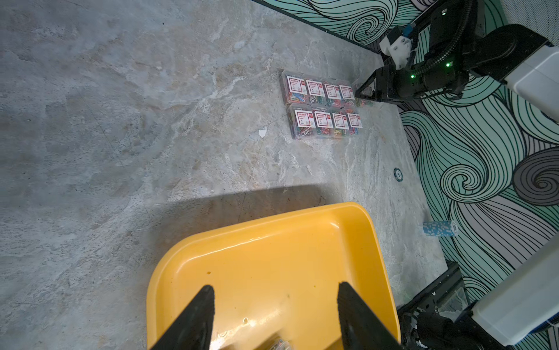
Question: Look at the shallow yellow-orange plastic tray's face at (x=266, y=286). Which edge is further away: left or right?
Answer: the right edge

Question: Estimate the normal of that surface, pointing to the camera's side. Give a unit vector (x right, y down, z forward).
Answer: (0.49, -0.27, -0.83)

